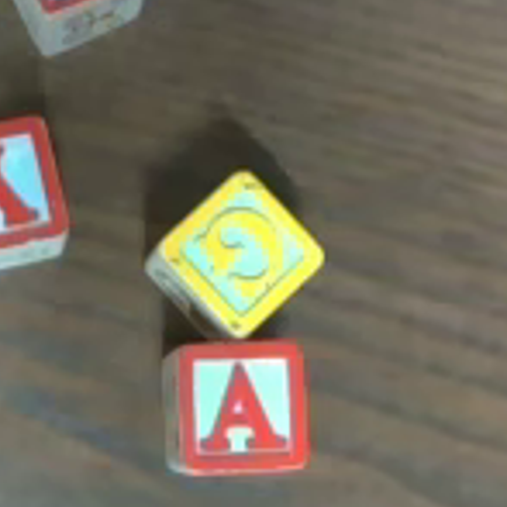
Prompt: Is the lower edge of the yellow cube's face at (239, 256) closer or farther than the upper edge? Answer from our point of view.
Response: closer

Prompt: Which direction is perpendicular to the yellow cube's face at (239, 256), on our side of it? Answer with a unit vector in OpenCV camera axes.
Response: [0.20, -0.15, -0.97]

